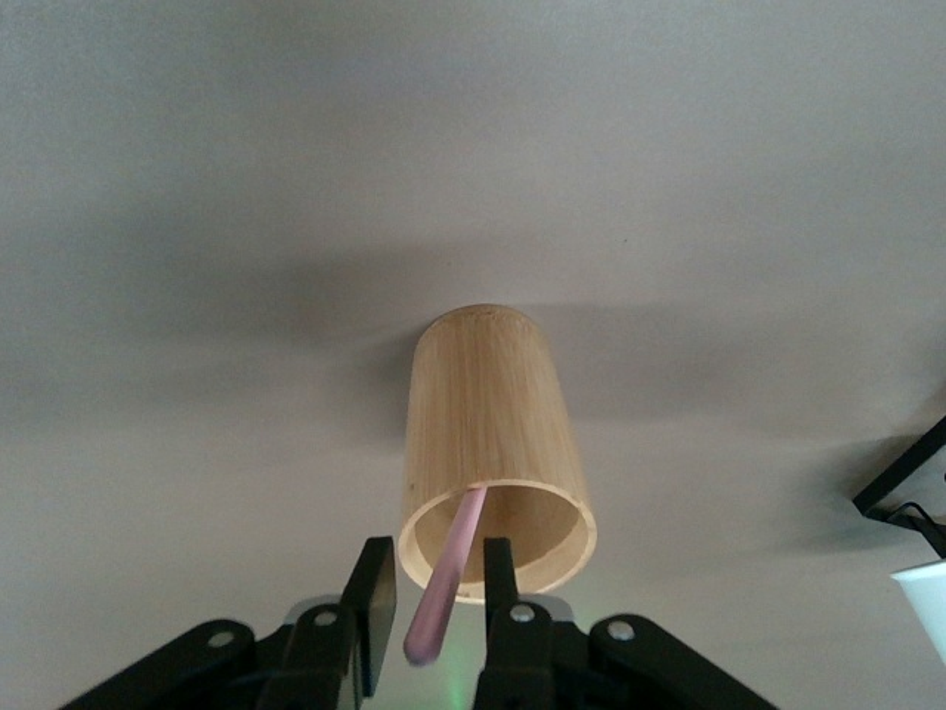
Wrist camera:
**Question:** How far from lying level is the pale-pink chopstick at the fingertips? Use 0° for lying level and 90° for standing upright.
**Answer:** 63 degrees

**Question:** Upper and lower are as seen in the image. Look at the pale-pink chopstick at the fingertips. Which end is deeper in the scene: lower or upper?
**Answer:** upper

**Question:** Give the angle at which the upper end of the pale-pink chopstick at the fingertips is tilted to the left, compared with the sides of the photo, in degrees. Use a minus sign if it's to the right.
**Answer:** -19

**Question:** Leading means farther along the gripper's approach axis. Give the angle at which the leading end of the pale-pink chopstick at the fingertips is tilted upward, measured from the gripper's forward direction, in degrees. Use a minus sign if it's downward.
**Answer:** 4

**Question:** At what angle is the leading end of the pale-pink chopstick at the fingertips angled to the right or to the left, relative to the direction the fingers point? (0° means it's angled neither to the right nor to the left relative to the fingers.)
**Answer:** right by 9 degrees

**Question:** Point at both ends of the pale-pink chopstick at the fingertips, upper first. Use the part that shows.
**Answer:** (478, 485) and (415, 666)

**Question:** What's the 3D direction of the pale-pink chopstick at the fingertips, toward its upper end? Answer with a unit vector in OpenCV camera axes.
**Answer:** x=0.15, y=-0.18, z=0.97

